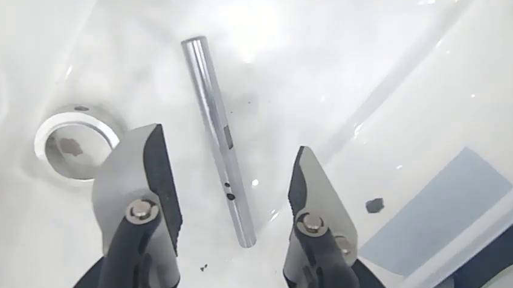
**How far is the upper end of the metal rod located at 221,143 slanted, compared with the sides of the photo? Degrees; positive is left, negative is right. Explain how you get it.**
Ends: upper 193,37; lower 249,247
Result: 15

